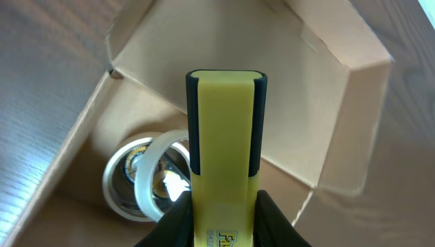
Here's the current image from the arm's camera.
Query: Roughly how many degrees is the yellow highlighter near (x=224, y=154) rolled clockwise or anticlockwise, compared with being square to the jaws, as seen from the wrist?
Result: 2° anticlockwise.
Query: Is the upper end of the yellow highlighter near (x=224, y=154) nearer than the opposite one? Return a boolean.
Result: True
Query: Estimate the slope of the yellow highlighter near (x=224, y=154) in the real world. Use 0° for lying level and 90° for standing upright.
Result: 6°.
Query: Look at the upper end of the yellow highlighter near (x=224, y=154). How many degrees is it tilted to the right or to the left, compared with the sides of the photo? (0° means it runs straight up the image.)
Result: 1° to the left.
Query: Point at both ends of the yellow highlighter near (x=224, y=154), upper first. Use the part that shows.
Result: (x=223, y=70) and (x=226, y=246)
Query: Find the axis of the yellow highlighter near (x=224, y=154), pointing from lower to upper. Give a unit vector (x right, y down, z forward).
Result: [-0.03, -0.95, -0.32]
